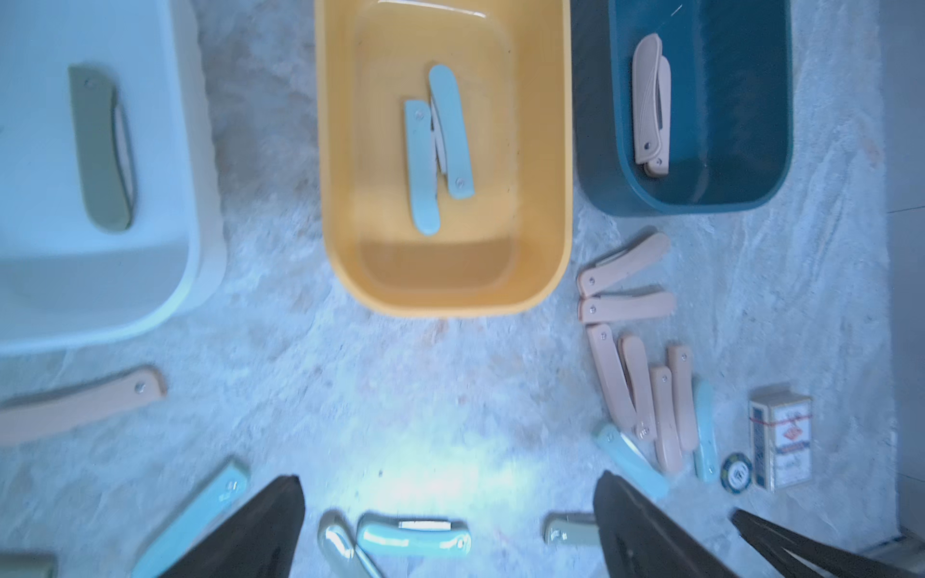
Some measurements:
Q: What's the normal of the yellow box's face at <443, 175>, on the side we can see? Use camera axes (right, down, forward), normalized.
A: (0.20, 0.02, -0.98)
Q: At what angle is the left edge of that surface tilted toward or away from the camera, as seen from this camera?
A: 9 degrees toward.
